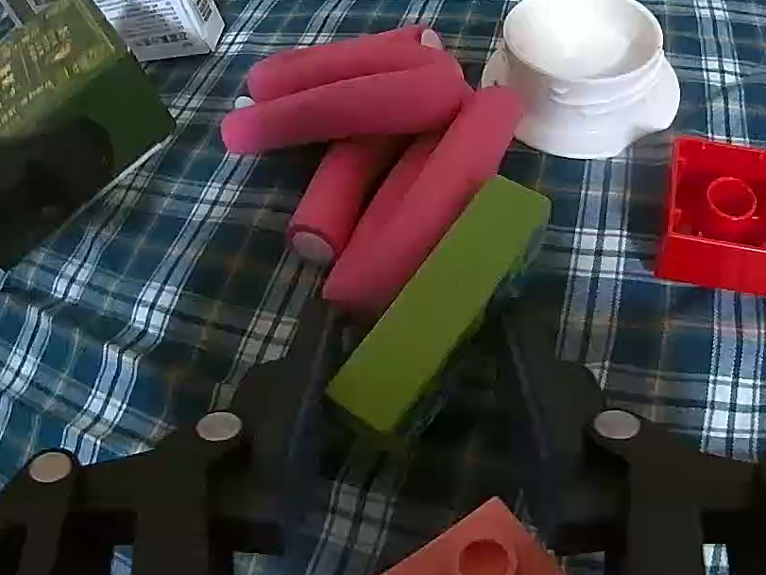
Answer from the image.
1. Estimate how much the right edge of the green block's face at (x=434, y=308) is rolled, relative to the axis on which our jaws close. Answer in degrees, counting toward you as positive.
4
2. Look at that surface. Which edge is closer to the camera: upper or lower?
Lower.
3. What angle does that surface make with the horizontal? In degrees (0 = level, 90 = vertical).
10°.
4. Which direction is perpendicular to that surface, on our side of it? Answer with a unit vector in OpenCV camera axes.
[-0.12, -0.34, -0.93]
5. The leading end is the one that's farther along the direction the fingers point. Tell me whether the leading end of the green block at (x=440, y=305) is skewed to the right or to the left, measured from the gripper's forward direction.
Right.
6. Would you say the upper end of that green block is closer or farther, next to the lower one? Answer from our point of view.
Farther.
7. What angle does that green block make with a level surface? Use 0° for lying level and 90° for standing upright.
4°.
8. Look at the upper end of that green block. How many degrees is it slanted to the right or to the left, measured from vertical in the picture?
36° right.
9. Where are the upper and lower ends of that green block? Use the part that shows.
(x=526, y=183) and (x=350, y=423)
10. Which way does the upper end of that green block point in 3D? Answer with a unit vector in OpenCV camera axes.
[0.60, -0.77, 0.21]
